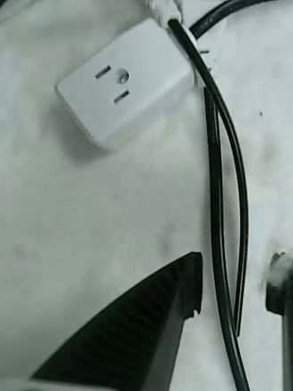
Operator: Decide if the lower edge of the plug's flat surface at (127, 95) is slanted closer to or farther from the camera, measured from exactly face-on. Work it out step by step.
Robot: Normal (right, down, forward): [-0.17, -0.12, -0.98]
Result: Closer to the camera.
